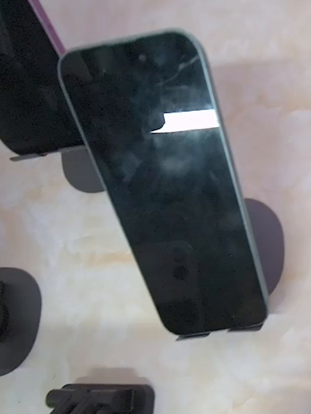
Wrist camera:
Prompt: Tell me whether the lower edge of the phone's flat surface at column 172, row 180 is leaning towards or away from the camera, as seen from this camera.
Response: away

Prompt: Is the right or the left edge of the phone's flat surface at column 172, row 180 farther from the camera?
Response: left

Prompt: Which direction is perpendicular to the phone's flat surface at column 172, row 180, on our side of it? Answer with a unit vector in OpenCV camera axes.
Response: (-0.42, 0.24, -0.87)

